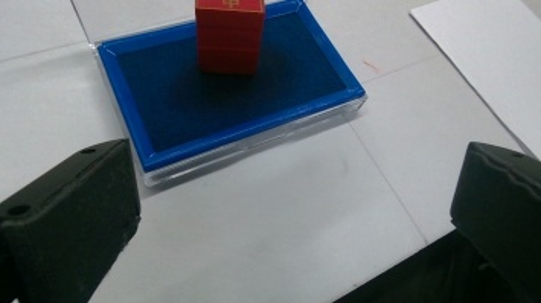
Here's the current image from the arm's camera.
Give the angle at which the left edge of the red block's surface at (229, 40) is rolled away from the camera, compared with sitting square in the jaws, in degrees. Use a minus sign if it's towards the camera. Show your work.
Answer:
Normal (right, down, forward): (0.03, 0.88, -0.47)
Line between the fingertips: (1.00, 0.00, -0.01)
Result: -2
